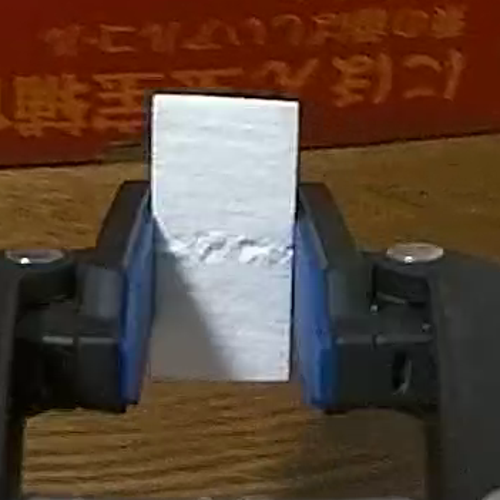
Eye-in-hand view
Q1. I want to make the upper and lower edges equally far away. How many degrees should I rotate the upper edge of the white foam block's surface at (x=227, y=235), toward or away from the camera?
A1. turn it 11° away from the camera

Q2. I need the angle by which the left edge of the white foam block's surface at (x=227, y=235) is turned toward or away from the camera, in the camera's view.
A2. 0°

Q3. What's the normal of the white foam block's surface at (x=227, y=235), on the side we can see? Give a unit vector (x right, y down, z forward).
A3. (0.02, 0.20, -0.98)

